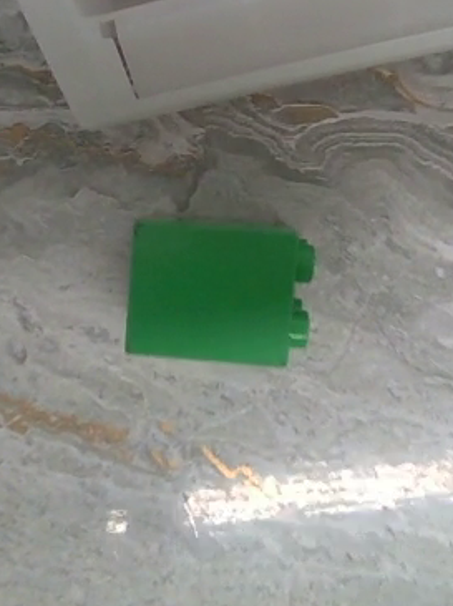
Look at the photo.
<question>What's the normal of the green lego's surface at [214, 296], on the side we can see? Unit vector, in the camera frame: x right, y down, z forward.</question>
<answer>(-0.03, 0.20, -0.98)</answer>
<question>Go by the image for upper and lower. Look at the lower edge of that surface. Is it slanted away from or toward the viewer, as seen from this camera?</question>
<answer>Away from the viewer.</answer>
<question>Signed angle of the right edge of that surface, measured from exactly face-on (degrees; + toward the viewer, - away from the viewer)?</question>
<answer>3</answer>
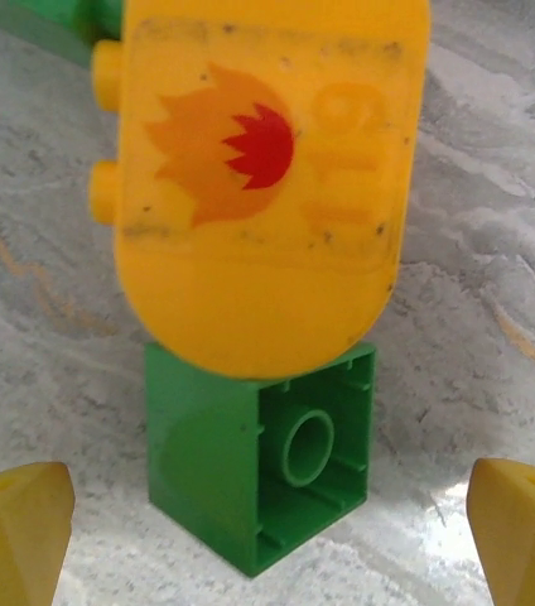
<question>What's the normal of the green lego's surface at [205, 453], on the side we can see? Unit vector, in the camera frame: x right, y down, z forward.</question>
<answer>(-0.72, 0.07, -0.69)</answer>
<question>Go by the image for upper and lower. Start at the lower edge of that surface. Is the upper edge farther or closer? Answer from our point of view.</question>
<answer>Closer.</answer>
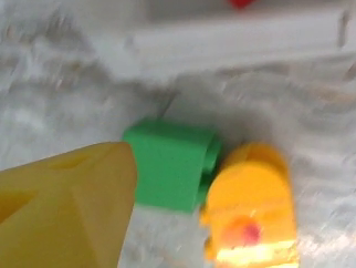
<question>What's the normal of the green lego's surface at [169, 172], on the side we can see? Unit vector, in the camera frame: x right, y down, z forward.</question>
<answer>(-0.24, 0.26, -0.94)</answer>
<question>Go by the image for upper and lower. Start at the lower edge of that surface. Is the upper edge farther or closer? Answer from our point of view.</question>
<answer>Closer.</answer>
